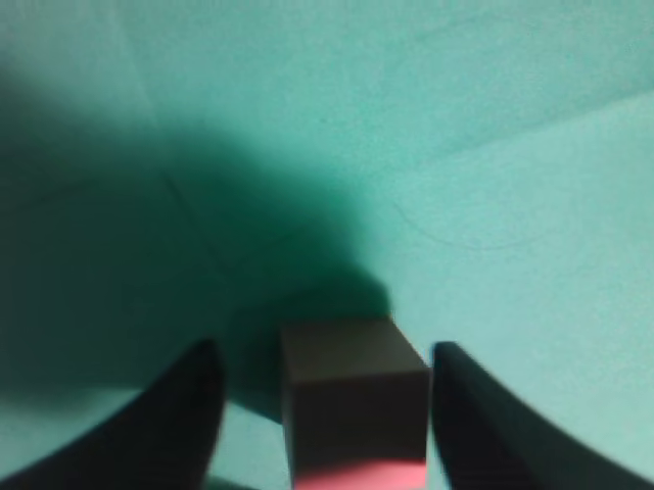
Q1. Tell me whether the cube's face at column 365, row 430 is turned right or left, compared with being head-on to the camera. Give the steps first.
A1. Normal (right, down, forward): [0.16, 0.20, -0.97]
Result: Right.

